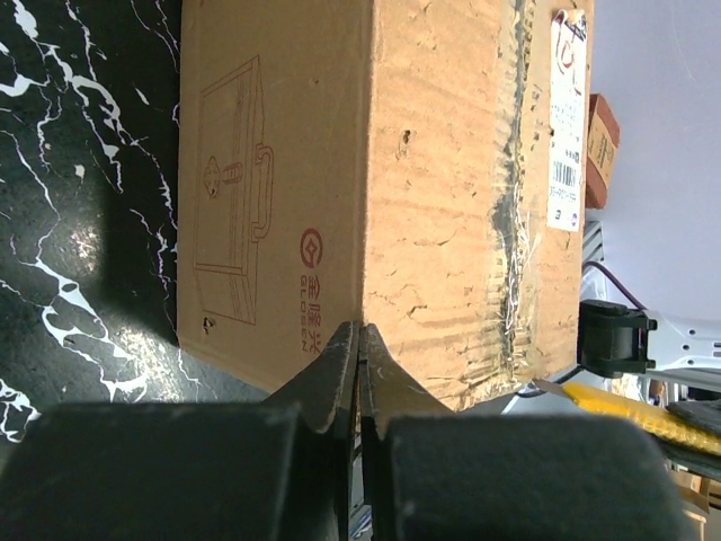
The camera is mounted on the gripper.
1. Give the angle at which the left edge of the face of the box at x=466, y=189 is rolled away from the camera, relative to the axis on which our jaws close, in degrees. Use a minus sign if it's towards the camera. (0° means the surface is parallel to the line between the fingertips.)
-42
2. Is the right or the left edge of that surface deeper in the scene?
The right edge
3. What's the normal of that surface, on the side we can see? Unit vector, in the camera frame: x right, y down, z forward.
[0.67, 0.04, -0.74]
